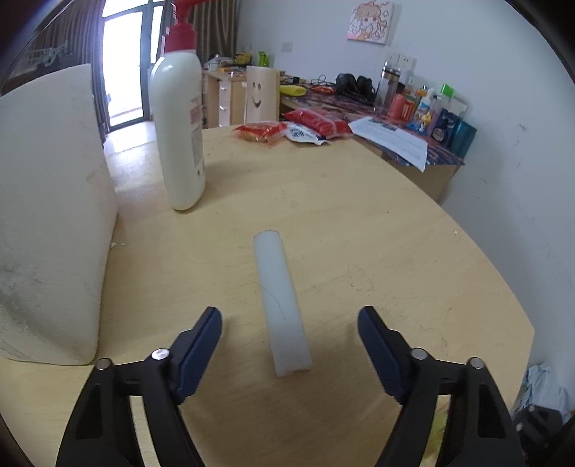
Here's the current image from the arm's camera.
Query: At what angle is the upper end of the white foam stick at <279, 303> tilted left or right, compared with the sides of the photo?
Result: left by 13 degrees
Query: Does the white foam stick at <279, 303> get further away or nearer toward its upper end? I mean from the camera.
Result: further away
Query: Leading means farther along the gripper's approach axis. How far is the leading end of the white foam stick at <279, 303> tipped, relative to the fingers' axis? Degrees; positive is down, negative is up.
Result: -36
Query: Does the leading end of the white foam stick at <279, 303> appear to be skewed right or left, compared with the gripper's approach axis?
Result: left
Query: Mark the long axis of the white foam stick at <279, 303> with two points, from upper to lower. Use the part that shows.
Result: <263, 231> and <296, 374>
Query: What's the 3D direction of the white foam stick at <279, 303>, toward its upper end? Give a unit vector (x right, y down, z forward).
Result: [-0.22, -0.72, 0.66]
